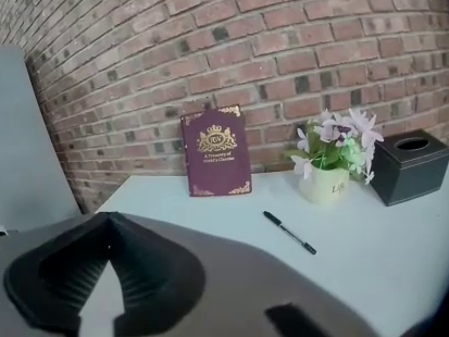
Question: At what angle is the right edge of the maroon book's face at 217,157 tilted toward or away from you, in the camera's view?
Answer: 0°

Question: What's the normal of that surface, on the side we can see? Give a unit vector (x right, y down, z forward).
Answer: x=0.03, y=0.09, z=-1.00

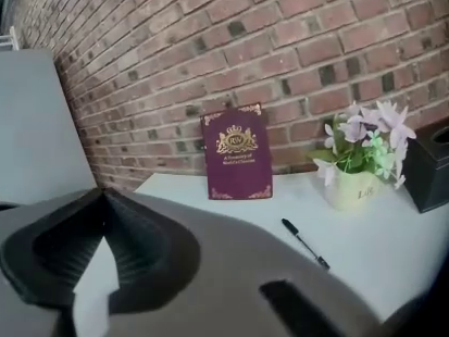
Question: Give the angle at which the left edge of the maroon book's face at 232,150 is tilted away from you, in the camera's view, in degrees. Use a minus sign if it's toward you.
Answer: 7

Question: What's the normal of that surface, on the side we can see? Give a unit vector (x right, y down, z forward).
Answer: x=-0.17, y=0.12, z=-0.98

